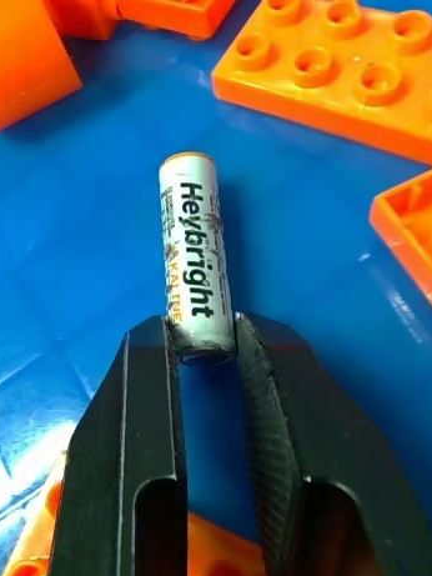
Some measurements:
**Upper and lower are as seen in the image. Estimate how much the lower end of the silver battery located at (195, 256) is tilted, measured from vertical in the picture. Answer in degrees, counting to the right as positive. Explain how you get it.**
Ends: lower (206, 357); upper (185, 152)
Result: 6

